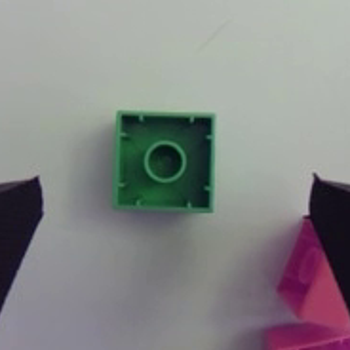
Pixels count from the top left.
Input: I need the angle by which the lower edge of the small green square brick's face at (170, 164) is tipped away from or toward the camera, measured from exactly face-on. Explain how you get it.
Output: Normal (right, down, forward): (-0.09, 0.03, -1.00)
Result: 0 degrees
